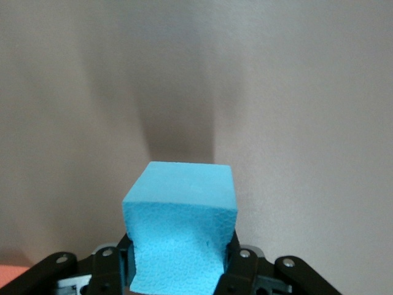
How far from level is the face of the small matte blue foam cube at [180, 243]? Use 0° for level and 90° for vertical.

3°

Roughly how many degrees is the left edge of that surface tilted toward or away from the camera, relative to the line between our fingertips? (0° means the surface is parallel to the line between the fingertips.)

away by 4°

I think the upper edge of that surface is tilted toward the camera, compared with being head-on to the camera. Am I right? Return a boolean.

true

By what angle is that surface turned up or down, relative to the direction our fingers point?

down by 10°

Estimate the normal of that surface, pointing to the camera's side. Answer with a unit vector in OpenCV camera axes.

x=-0.07, y=0.25, z=-0.97

